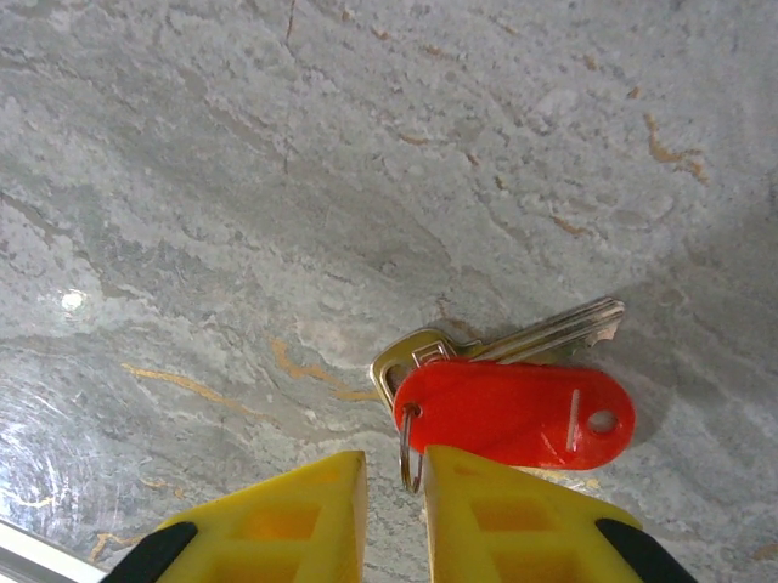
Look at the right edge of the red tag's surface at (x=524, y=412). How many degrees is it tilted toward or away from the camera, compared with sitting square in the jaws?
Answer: toward by 9 deg
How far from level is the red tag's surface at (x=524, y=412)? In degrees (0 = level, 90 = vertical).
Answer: 4 deg
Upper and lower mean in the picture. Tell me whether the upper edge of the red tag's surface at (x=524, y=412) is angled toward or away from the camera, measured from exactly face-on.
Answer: toward
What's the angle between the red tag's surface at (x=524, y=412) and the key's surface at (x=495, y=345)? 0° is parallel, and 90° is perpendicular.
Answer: 3 deg
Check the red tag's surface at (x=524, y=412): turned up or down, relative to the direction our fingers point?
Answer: up
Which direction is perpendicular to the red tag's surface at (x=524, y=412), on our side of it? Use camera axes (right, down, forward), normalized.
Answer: (-0.16, 0.15, -0.98)
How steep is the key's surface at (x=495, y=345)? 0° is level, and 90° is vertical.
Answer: 1 deg
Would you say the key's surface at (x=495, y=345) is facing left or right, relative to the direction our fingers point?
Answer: left
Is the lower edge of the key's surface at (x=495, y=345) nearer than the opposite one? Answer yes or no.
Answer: no
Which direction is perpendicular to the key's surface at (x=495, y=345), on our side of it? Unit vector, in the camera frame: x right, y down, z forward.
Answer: (-0.20, 0.19, -0.96)
